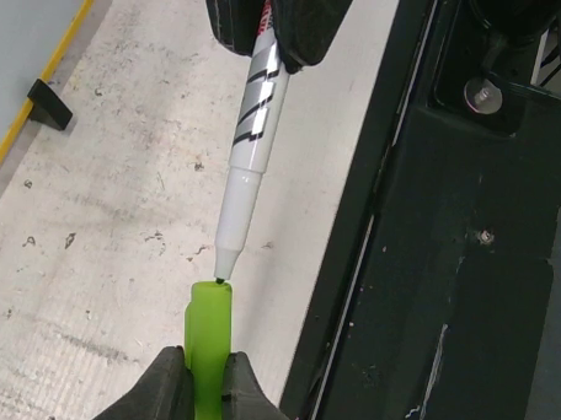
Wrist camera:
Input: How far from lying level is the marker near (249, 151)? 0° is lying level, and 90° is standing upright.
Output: 29°
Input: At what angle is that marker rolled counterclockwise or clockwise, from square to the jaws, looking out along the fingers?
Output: 14° clockwise
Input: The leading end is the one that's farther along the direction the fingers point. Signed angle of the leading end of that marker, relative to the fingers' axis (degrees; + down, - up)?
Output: -57
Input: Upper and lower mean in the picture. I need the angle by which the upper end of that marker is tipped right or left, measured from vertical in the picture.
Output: 12° right
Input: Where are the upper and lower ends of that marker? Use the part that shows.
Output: (281, 3) and (222, 281)
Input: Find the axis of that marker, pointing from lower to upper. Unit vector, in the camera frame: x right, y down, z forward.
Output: (0.22, -0.97, -0.12)
